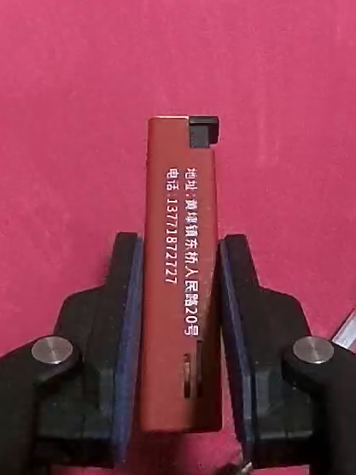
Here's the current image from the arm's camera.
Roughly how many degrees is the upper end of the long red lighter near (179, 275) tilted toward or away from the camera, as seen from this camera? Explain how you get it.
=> Ends: upper (181, 116); lower (177, 434)
Axis, lower to upper (right, down, forward): [0.01, -0.94, 0.34]
Result: away from the camera by 18 deg
